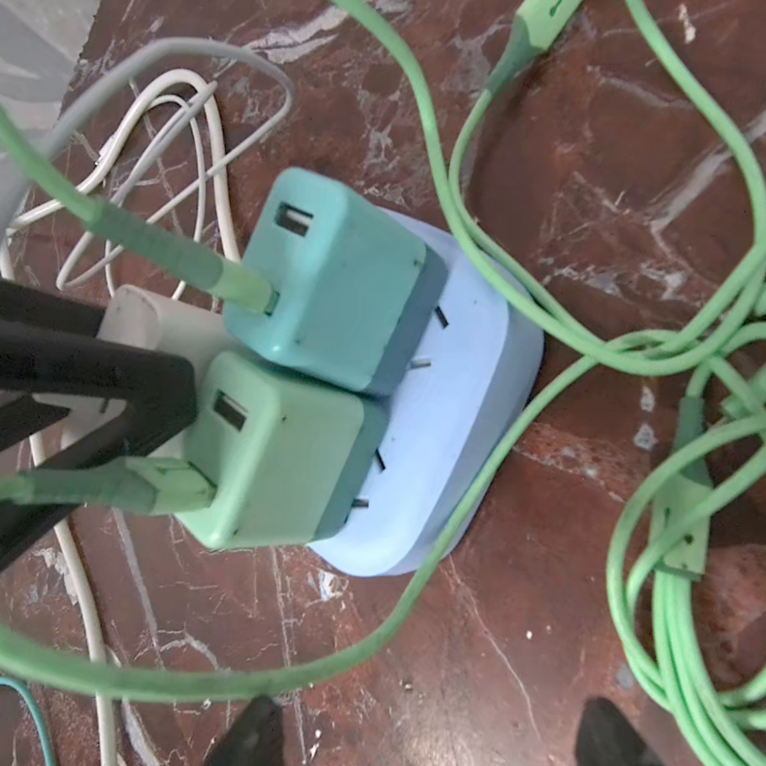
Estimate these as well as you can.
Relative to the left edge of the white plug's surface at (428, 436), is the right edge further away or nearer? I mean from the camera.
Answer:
nearer
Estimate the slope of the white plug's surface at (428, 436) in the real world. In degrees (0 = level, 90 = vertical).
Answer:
15 degrees
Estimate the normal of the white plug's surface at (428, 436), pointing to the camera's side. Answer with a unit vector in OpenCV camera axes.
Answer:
[-0.41, -0.05, -0.91]
